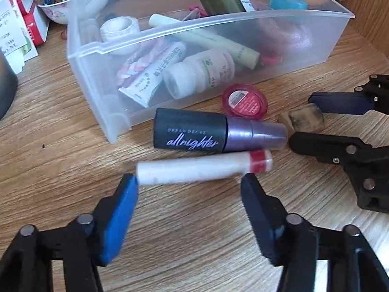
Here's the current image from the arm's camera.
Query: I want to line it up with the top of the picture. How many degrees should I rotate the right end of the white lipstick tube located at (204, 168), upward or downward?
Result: Turn it down by 7°.
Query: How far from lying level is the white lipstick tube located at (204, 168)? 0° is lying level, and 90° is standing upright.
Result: 1°.
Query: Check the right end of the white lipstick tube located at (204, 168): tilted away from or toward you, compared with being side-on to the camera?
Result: Away.
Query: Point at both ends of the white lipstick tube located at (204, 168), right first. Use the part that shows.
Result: (272, 158) and (136, 175)
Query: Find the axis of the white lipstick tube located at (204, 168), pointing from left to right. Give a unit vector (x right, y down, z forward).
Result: x=0.99, y=-0.10, z=0.11
